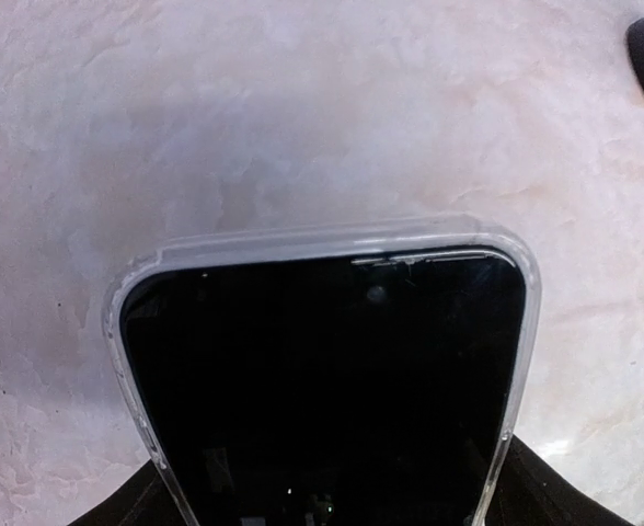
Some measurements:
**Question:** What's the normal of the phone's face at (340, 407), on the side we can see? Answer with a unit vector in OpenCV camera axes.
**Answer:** x=0.04, y=0.18, z=-0.98

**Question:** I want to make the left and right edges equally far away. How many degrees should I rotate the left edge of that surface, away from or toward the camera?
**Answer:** turn it away from the camera by 6°

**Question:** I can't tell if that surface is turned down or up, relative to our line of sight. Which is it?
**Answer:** down

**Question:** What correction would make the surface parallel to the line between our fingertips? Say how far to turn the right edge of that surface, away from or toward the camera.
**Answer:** turn it toward the camera by 5°

